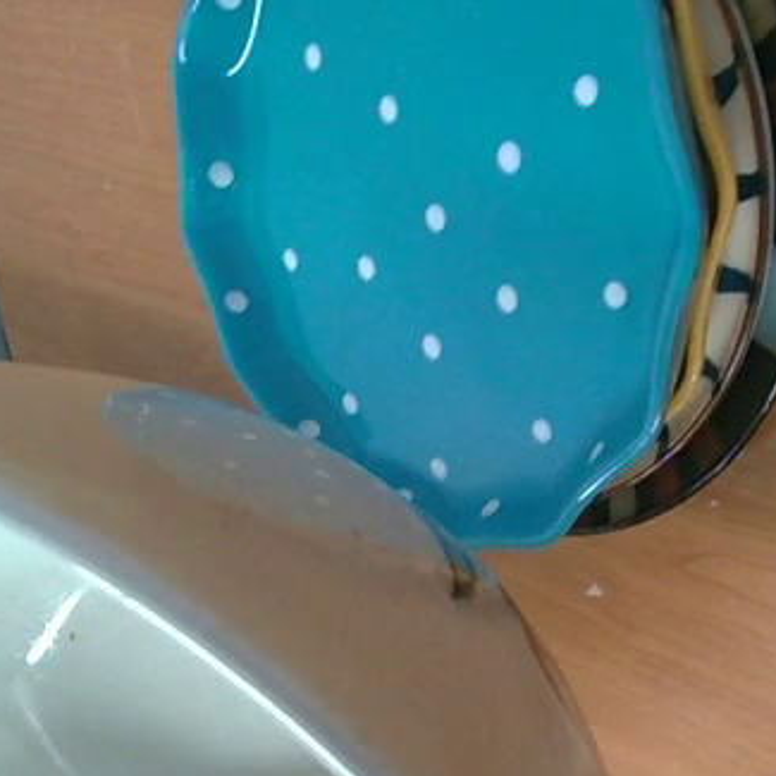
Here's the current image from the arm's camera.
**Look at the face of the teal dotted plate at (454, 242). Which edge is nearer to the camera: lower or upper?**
upper

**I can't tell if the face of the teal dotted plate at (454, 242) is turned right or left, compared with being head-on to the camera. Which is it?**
left

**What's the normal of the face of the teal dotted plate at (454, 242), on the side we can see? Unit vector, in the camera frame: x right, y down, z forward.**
x=-0.73, y=0.23, z=-0.64

